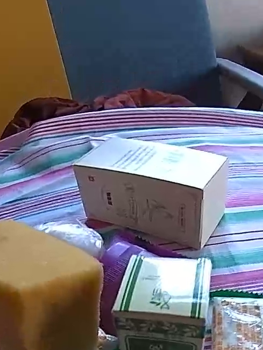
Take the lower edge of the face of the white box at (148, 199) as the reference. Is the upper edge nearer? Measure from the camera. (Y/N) Y
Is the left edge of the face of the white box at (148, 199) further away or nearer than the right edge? Further away
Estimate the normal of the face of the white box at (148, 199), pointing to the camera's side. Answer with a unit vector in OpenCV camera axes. x=-0.50, y=0.42, z=-0.75
